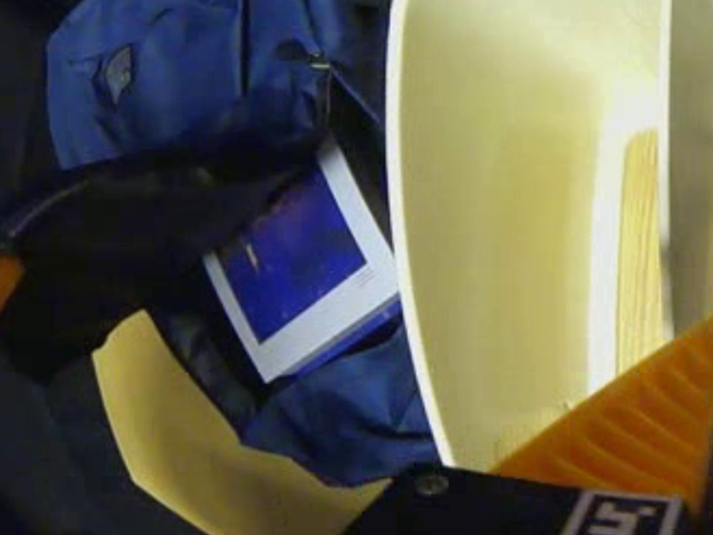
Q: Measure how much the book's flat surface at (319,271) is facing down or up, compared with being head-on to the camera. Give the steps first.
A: Normal (right, down, forward): [-0.64, 0.07, -0.76]
Result: down by 5°
